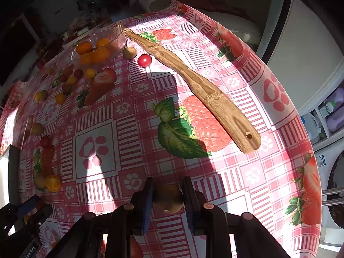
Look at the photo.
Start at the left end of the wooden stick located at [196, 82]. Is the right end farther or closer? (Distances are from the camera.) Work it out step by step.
Ends: right [256, 149]; left [122, 30]
Axis, left to right (right, down, forward): (0.54, 0.74, -0.40)
Result: closer

